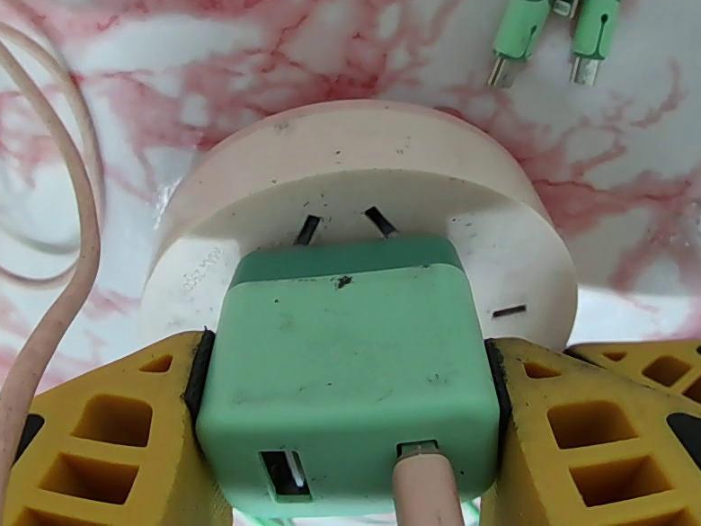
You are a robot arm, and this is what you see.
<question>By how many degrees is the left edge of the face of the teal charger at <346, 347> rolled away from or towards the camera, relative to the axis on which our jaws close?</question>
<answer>8 degrees away.</answer>
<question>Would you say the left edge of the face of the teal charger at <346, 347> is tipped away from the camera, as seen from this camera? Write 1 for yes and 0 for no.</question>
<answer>1</answer>
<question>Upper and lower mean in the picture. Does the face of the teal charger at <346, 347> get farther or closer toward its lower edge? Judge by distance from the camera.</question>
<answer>Closer.</answer>
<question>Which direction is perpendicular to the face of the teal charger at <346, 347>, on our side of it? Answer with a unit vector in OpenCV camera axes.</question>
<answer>(-0.13, -0.82, -0.57)</answer>
